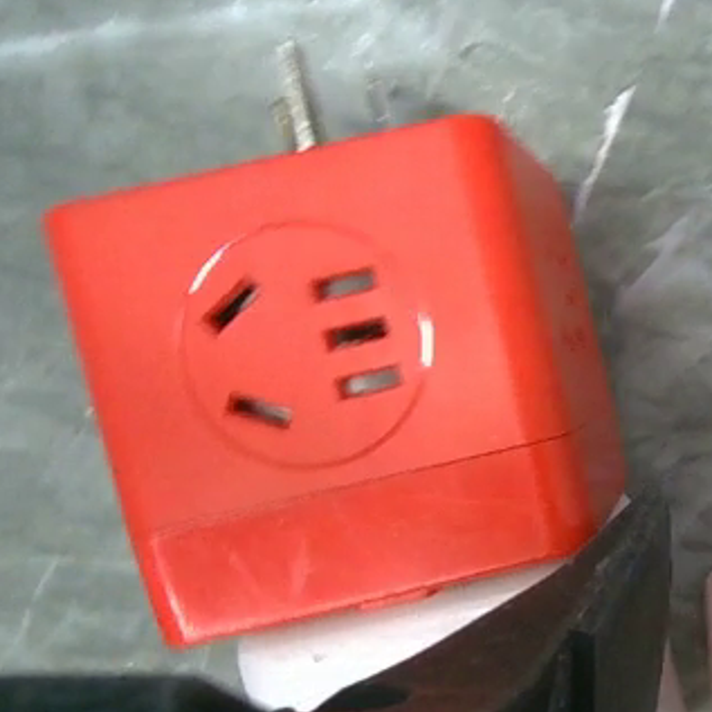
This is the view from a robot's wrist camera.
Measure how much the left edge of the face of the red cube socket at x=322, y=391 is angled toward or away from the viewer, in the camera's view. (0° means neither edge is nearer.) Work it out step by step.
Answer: Normal (right, down, forward): (-0.36, 0.06, -0.93)
Result: Away by 23°.
